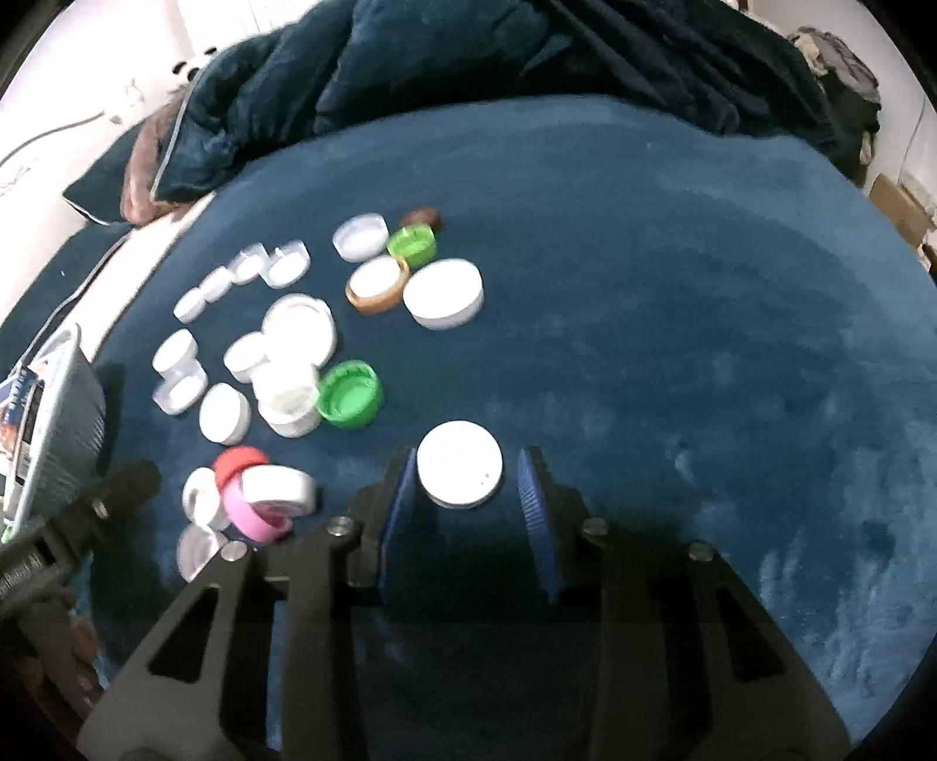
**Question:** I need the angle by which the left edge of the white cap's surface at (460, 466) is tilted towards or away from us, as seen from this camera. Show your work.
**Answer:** Normal (right, down, forward): x=-0.06, y=-0.45, z=-0.89
Result: away by 5 degrees

